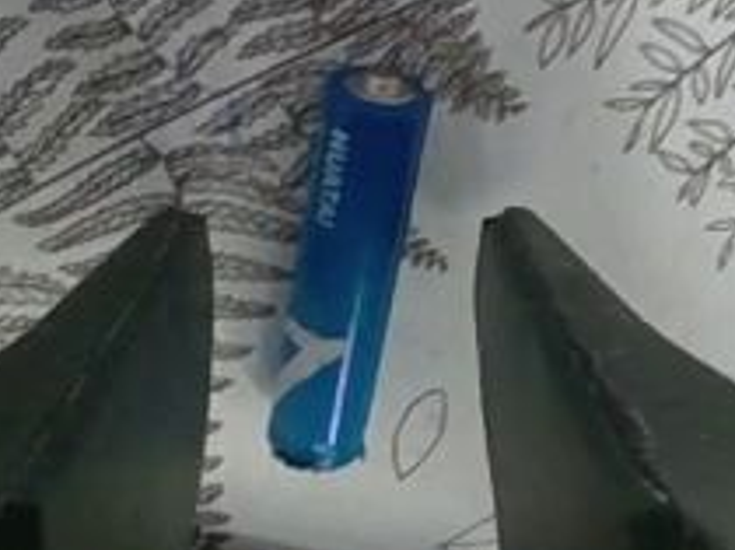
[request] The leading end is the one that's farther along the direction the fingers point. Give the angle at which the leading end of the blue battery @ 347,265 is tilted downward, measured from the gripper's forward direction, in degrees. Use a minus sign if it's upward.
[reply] -59
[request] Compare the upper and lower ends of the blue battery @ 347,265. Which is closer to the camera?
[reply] upper
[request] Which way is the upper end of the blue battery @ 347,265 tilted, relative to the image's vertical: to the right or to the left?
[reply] right
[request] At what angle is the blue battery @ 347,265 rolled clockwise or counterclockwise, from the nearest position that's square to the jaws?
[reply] 11 degrees CW
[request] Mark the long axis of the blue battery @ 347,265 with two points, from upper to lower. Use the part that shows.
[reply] 382,68 and 311,469
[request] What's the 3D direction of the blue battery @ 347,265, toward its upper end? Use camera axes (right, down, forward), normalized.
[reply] [0.16, -0.88, -0.45]
